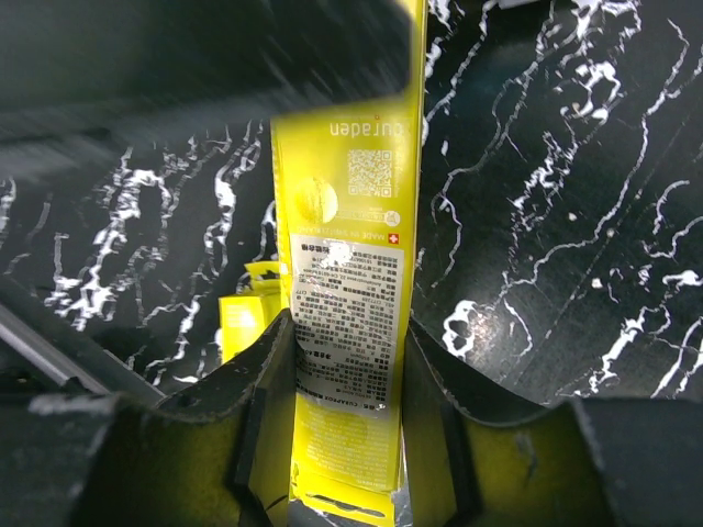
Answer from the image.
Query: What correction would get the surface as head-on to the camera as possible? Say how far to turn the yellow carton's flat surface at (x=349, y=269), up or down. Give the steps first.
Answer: Normal (right, down, forward): [-0.31, 0.27, -0.91]
Result: Turn it up by 17°
